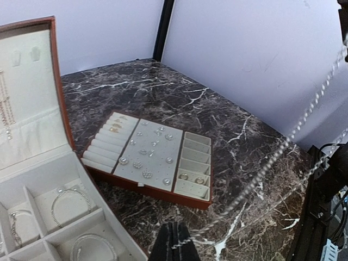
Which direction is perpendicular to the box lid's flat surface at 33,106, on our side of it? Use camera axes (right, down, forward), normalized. (0.69, 0.34, -0.64)
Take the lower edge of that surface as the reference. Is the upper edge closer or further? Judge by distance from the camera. closer
